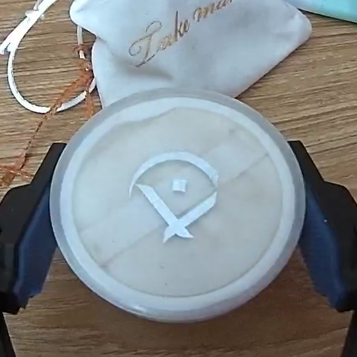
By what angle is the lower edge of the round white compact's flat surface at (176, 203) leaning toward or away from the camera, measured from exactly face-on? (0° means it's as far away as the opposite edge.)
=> Toward by 19 deg.
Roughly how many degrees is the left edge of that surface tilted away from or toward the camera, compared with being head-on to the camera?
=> Toward by 2 deg.
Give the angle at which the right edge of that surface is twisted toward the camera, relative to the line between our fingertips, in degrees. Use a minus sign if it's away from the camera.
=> -1
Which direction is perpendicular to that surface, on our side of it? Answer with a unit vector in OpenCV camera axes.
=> [0.03, -0.39, -0.92]
